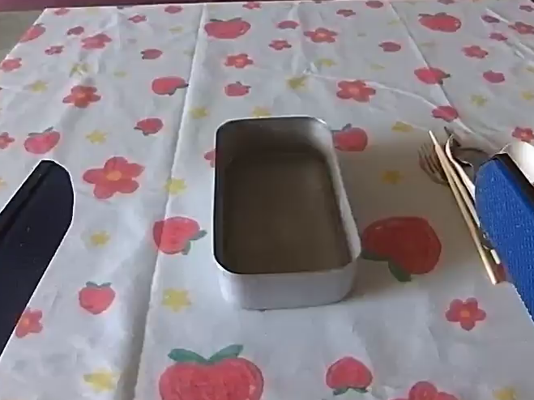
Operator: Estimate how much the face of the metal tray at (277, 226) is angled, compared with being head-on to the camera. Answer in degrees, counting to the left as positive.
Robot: 0
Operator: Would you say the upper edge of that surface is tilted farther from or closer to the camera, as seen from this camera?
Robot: farther from the camera
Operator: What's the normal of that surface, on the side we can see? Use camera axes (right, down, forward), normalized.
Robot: x=-0.01, y=-0.69, z=-0.73
